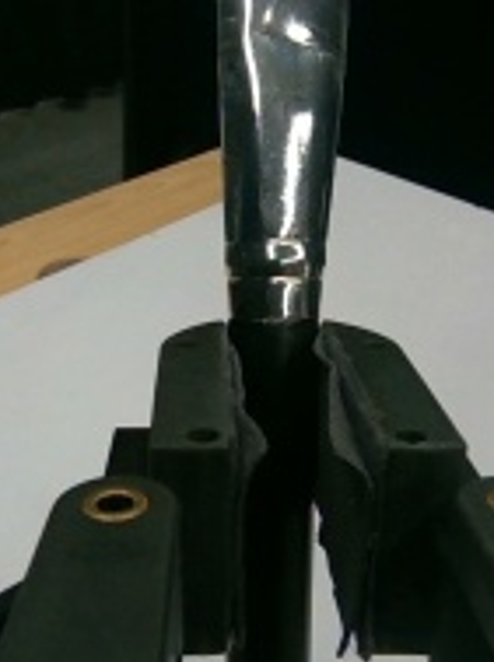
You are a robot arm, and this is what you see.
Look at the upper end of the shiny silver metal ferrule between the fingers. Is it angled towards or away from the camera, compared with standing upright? Away
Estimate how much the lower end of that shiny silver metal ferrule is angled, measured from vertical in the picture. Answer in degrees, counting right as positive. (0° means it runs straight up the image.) -3
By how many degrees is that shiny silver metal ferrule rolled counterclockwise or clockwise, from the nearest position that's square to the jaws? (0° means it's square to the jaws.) Clockwise by 3 degrees
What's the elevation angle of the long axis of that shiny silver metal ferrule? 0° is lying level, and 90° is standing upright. 62 degrees
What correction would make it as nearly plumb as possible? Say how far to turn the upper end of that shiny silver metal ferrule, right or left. Turn it right by 4 degrees
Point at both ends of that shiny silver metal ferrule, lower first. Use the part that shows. <271, 321> and <290, 0>
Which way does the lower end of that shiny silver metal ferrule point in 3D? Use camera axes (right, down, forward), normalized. [-0.05, 0.99, 0.09]
